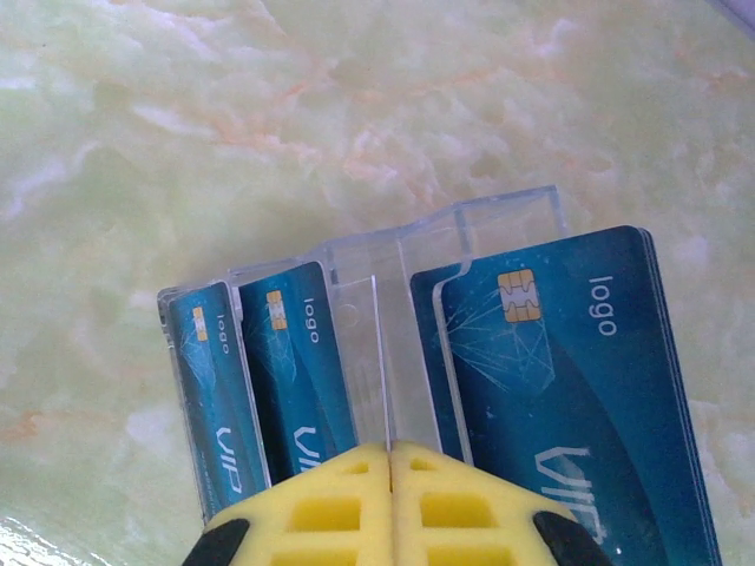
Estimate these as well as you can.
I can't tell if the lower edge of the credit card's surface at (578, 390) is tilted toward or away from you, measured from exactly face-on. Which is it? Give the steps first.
Normal (right, down, forward): [-0.66, 0.14, -0.74]
Result: away
